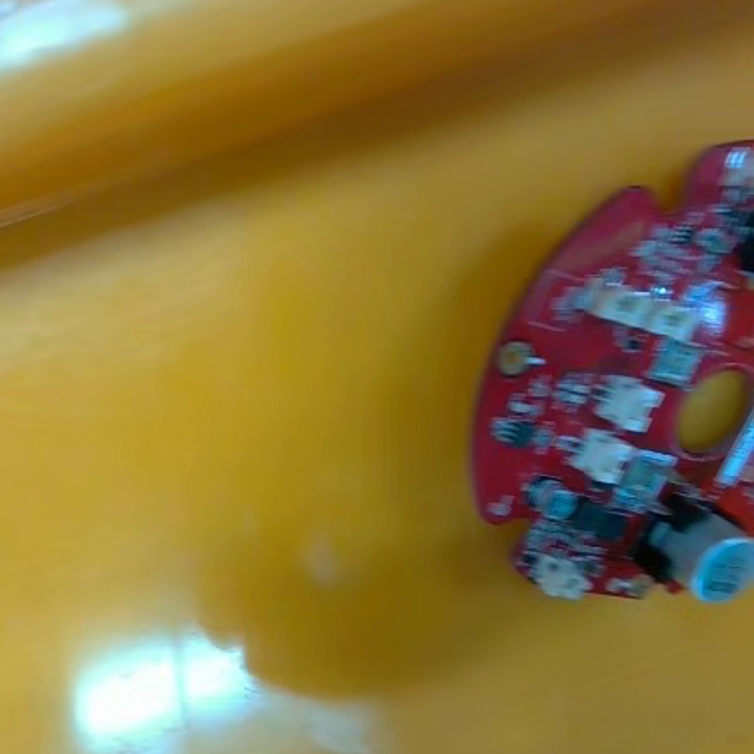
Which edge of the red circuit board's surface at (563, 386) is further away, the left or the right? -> right
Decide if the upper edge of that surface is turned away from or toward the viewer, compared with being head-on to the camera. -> toward
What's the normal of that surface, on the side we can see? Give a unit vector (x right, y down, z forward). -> [0.28, 0.31, -0.91]
